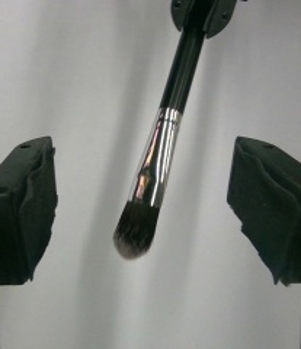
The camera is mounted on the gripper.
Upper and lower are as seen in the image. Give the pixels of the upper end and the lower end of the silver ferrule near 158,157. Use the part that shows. 171,108 and 144,205
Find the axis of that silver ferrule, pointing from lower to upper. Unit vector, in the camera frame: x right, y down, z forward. [0.24, -0.85, 0.47]
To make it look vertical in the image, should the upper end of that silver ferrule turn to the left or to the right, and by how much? Turn it 16° left.
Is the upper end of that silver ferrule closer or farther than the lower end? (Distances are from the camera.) Farther.
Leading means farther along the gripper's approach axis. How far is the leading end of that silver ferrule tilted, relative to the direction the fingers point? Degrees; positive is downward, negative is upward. -44
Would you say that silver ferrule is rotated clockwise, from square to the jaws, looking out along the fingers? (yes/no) Yes.
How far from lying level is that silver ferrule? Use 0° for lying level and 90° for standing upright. 15°.
